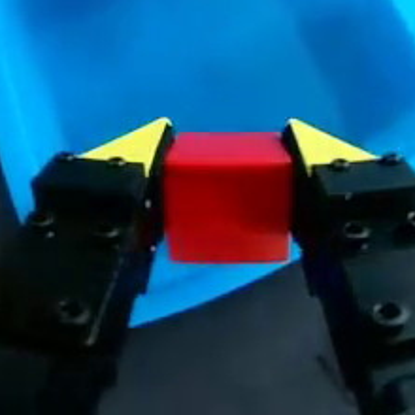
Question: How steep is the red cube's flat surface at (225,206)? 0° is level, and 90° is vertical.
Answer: 24 degrees

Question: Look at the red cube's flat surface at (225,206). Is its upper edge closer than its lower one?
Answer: Yes

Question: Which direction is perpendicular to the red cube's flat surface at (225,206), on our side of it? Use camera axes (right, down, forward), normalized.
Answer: (-0.02, 0.46, -0.89)

